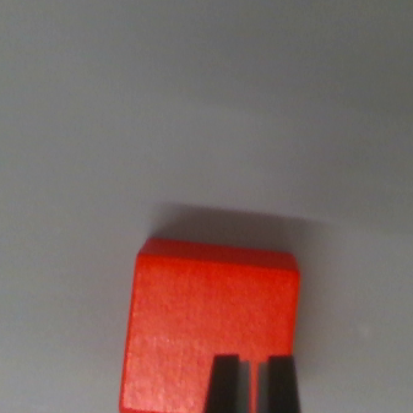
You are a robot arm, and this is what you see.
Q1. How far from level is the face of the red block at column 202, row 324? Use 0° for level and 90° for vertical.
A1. 2°

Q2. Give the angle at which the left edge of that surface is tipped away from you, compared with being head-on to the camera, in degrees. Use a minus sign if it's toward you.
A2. 2

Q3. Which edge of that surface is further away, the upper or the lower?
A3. lower

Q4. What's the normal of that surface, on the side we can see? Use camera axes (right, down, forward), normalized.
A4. x=-0.03, y=0.14, z=-0.99

